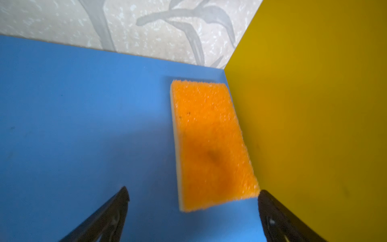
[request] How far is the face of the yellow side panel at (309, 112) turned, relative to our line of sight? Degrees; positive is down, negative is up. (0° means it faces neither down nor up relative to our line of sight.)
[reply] -3
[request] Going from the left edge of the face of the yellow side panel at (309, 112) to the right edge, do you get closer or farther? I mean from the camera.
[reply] closer
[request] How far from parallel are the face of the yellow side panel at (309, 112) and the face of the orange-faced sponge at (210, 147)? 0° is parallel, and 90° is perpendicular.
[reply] 88°
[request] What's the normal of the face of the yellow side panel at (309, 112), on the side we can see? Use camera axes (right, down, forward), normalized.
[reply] x=-0.95, y=-0.02, z=-0.30
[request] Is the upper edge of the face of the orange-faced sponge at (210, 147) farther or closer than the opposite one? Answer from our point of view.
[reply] farther
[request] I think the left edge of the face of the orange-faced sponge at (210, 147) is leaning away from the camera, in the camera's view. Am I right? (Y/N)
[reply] N
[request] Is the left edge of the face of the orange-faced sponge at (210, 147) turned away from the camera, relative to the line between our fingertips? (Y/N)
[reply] N
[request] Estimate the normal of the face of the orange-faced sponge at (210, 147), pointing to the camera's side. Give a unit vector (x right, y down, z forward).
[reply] x=0.25, y=-0.43, z=-0.87
